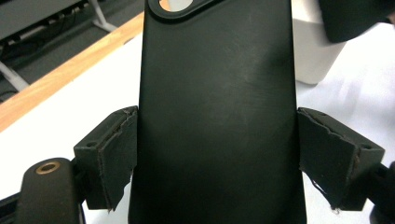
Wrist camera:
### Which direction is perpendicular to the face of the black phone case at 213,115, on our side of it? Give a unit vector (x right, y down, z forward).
(-0.01, -0.14, -0.99)

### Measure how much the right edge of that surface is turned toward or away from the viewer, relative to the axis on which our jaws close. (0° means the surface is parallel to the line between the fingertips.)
1° toward.

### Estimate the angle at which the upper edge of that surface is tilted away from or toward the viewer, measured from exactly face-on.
7° away.

